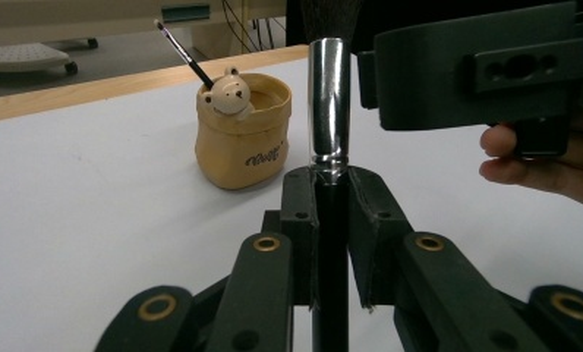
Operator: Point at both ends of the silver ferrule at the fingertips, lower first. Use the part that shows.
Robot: (330, 184) and (328, 38)
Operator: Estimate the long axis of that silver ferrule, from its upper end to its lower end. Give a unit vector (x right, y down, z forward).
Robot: [0.02, 1.00, 0.03]
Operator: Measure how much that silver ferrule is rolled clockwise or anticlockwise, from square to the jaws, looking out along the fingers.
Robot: Anticlockwise by 1 degree.
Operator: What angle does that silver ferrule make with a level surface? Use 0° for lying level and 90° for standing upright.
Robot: 50 degrees.
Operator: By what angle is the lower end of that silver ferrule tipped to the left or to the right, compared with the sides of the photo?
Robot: Right by 1 degree.
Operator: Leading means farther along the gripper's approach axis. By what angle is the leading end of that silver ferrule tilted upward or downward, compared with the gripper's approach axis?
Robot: Up by 74 degrees.
